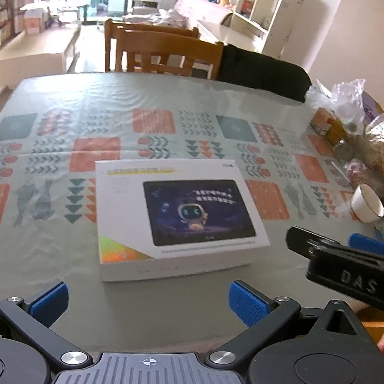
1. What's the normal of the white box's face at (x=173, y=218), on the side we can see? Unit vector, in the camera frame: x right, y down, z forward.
x=0.26, y=-0.60, z=-0.75
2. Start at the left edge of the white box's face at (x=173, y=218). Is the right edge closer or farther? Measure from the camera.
farther
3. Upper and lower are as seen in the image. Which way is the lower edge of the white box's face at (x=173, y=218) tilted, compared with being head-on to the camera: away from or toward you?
toward
